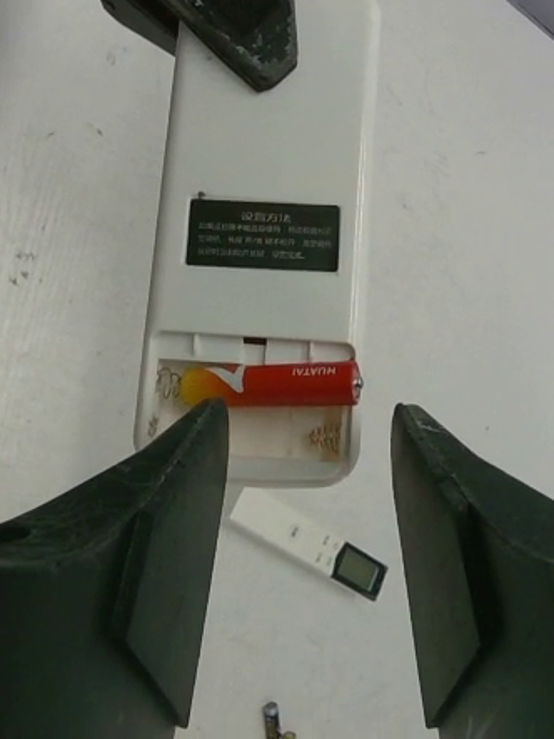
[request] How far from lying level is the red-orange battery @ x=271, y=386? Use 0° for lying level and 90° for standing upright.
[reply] 42 degrees
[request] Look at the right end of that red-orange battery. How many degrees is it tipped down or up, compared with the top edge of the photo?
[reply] 0 degrees
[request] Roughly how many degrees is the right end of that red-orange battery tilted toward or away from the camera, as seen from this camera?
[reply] 9 degrees toward
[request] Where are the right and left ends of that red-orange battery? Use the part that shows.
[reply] x=361, y=386 and x=181, y=385
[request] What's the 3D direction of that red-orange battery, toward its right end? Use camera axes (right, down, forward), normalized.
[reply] x=0.99, y=0.00, z=-0.15
